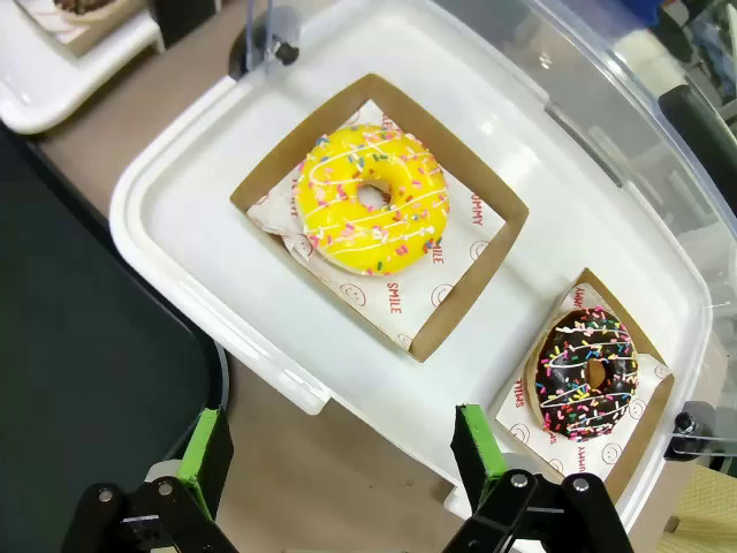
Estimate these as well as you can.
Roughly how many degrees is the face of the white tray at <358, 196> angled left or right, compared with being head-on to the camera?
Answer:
Right by 14 degrees
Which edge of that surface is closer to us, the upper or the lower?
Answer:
Lower
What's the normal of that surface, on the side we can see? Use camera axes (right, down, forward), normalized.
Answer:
(0.24, -0.18, -0.95)
